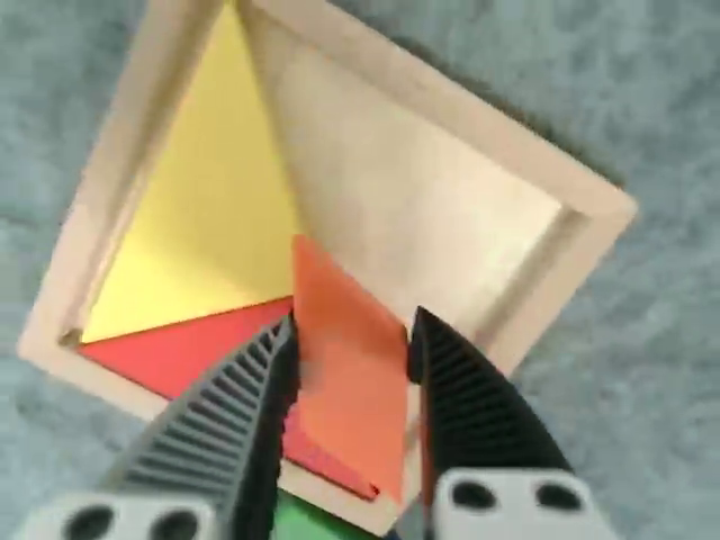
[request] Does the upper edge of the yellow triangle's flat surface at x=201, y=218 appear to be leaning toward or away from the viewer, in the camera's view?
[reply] toward the viewer
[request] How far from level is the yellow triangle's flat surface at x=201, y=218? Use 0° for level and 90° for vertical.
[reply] 3°
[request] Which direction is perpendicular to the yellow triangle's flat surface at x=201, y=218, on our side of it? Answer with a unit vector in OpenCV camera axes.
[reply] x=-0.04, y=0.29, z=-0.96
